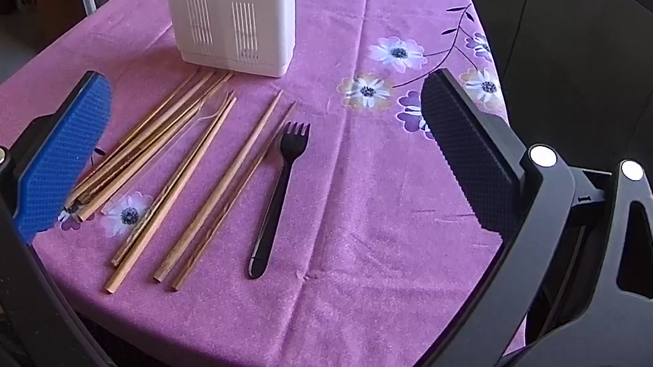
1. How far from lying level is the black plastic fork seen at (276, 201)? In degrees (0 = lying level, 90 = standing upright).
4 degrees
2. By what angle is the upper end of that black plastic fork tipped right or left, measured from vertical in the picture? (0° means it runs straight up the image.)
Right by 17 degrees
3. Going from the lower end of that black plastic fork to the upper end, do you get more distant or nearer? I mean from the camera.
More distant
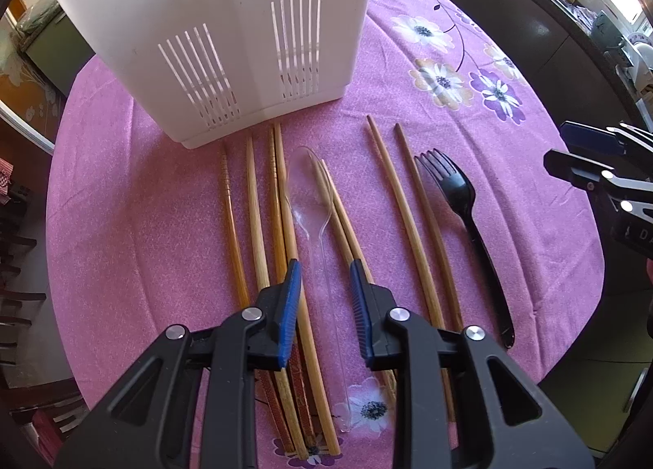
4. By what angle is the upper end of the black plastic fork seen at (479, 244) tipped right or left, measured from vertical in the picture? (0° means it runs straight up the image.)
Left by 21 degrees
